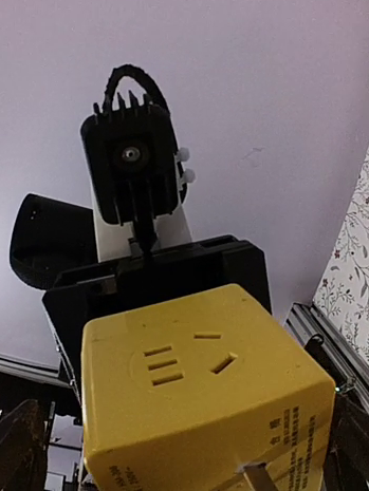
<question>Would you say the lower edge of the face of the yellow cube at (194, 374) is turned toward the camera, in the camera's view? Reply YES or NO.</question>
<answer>YES</answer>
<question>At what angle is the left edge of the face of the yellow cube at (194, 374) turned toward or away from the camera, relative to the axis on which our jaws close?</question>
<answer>9° away from the camera.</answer>
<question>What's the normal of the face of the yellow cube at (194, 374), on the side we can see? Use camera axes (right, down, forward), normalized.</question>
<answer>(-0.17, -0.93, -0.33)</answer>
